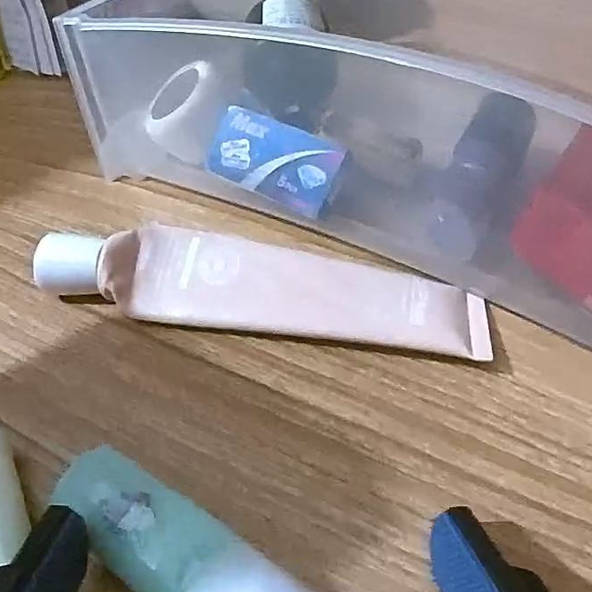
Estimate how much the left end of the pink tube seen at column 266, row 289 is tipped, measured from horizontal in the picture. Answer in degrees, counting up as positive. 8
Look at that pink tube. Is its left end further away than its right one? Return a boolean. true
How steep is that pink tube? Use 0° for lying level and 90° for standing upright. 4°
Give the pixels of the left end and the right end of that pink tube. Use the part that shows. column 33, row 260 and column 497, row 329
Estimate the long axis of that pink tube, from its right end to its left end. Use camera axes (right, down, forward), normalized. [-0.98, -0.15, 0.10]
